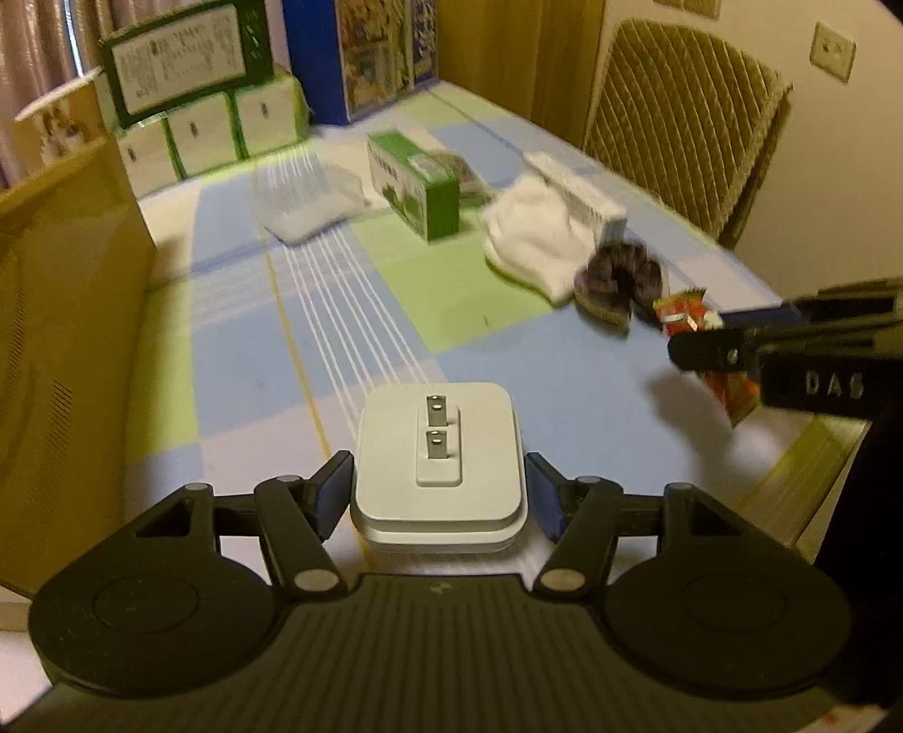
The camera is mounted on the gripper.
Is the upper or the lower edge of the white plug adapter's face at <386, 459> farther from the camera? the upper edge
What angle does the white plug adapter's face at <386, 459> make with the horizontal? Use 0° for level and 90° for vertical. 3°
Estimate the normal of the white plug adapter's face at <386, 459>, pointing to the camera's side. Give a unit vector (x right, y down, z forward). [-0.01, -0.65, -0.76]
